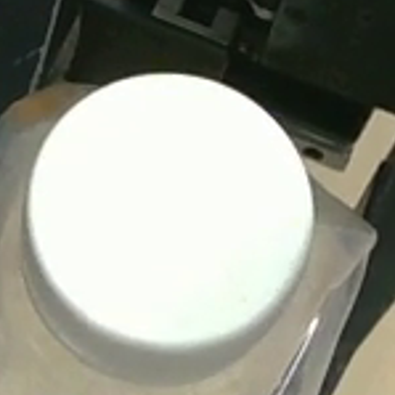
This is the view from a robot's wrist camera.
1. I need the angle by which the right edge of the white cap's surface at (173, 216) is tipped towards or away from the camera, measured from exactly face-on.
Away from the camera by 2 degrees
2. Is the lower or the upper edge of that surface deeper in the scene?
The upper edge
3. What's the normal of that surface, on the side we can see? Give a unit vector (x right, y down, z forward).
x=0.06, y=-0.29, z=-0.96
